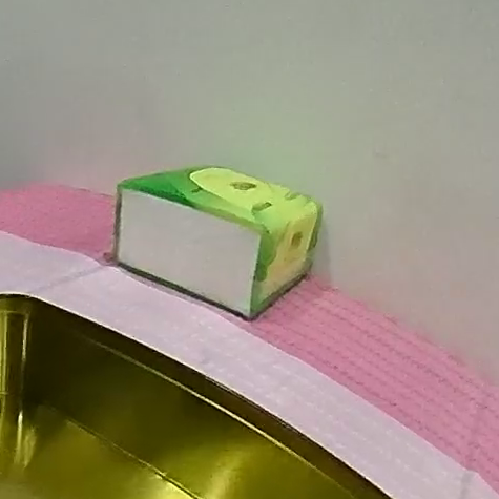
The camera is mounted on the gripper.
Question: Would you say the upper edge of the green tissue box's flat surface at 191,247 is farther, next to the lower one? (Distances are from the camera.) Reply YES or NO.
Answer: NO

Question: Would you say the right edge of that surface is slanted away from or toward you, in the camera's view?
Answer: toward me

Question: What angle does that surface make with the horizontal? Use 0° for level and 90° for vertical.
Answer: 88°

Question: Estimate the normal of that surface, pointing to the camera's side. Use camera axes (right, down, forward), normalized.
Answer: (-0.34, 0.16, -0.93)

